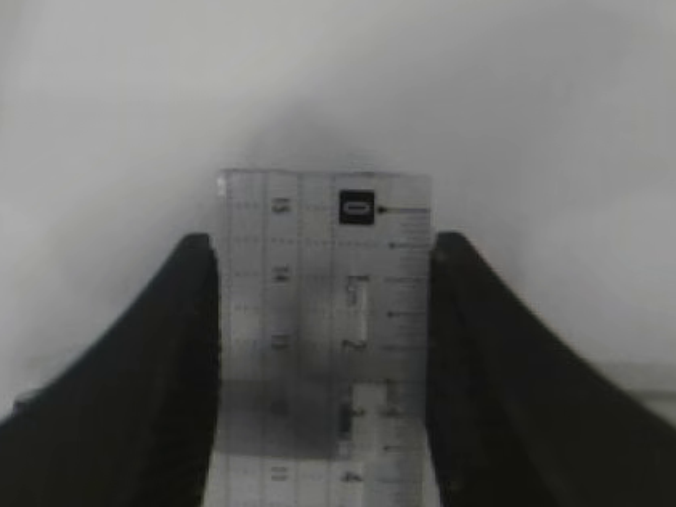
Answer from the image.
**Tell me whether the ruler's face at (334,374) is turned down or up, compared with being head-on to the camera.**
down

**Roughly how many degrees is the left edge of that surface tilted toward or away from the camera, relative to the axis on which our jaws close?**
6° away

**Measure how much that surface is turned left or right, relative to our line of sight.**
4° left

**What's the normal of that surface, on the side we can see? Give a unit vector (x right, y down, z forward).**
x=-0.06, y=0.31, z=-0.95

